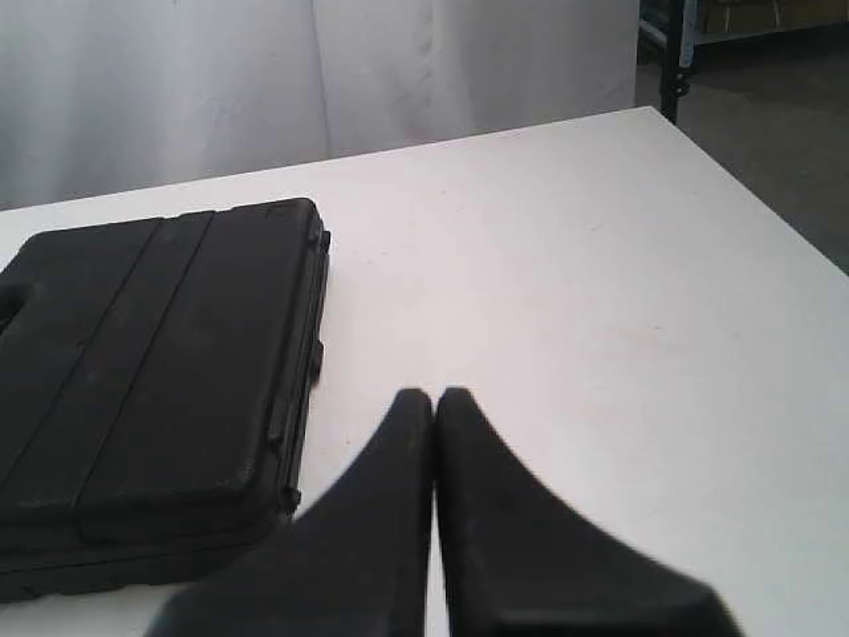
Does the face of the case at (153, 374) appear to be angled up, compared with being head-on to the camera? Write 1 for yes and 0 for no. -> 1
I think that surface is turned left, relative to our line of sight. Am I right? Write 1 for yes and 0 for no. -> 1
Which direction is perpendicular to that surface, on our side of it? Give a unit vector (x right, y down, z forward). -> (-0.11, -0.78, -0.61)
